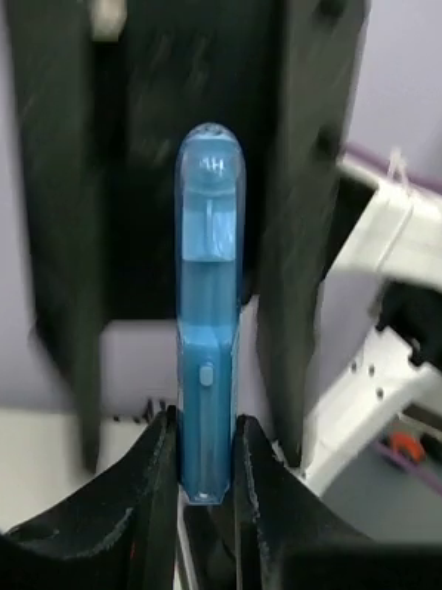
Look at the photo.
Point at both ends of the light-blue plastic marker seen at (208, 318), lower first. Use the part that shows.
(203, 504) and (214, 125)
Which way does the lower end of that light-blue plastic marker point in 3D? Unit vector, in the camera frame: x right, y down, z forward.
x=-0.04, y=0.94, z=0.35
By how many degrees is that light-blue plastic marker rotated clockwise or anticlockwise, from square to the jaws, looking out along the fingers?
Clockwise by 3 deg.
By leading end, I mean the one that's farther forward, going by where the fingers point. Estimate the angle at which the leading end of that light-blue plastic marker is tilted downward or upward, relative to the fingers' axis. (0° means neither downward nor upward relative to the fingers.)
Upward by 66 deg.
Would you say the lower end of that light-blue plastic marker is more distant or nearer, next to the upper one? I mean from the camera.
More distant.
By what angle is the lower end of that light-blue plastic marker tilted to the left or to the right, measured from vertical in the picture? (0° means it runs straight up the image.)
To the left by 2 deg.
